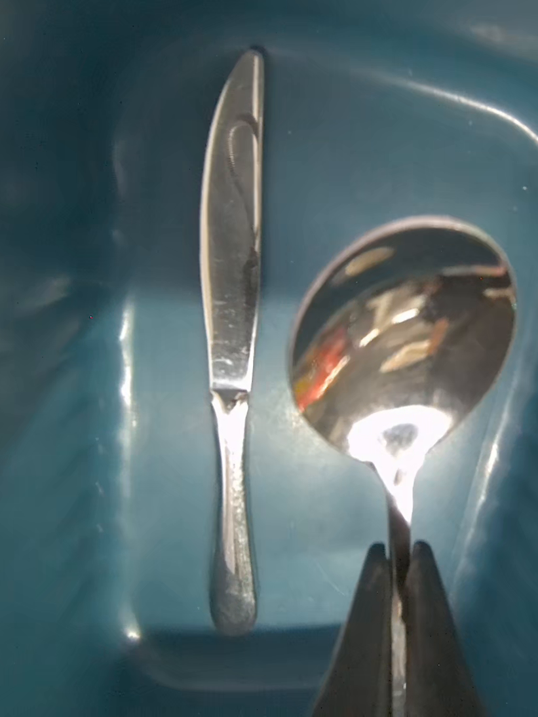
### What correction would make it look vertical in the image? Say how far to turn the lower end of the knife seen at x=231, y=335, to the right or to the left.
0°.

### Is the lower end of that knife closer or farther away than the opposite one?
Farther away.

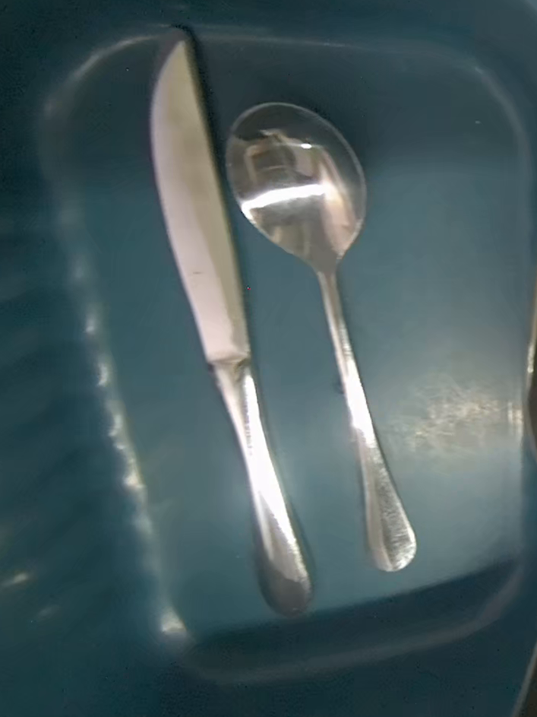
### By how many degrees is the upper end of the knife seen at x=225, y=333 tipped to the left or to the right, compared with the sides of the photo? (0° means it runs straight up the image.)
Left by 14°.

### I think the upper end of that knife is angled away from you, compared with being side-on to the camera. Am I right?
Nope.

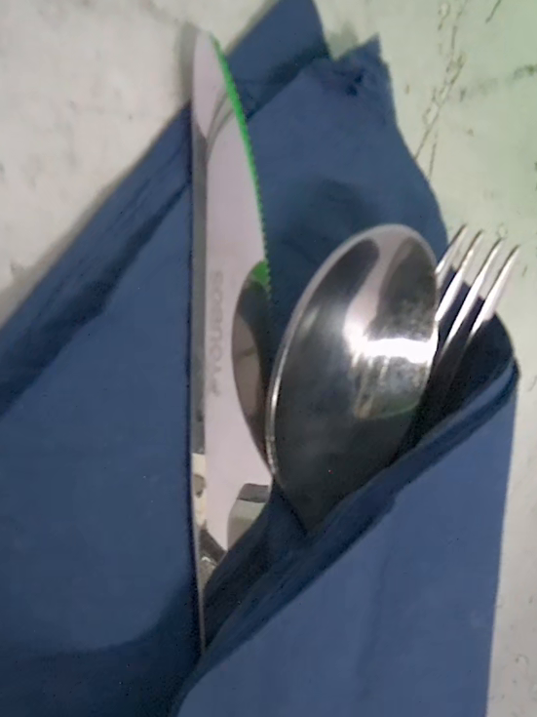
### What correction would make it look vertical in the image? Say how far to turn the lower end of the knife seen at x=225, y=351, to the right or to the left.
Turn it right by 1°.

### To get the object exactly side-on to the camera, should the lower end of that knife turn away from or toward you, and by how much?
Turn it away from me by 7°.

